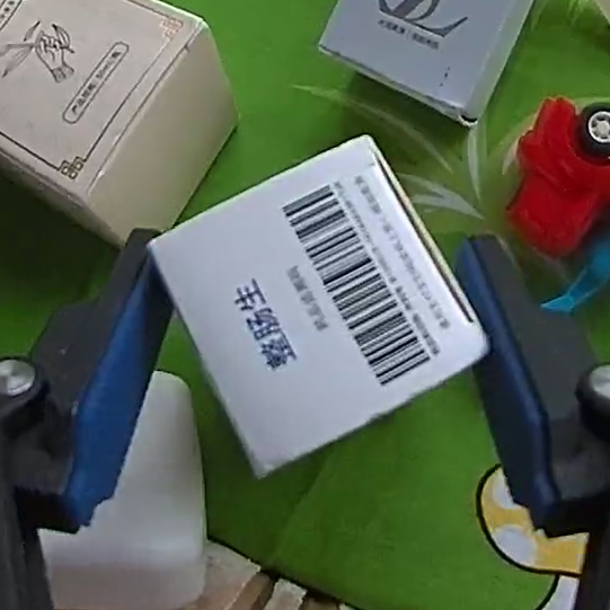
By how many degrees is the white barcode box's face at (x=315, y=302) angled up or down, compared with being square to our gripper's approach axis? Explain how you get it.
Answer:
Normal (right, down, forward): (-0.09, -0.16, -0.98)
Fingers: (0.01, -0.57, 0.82)
Result: up by 44°
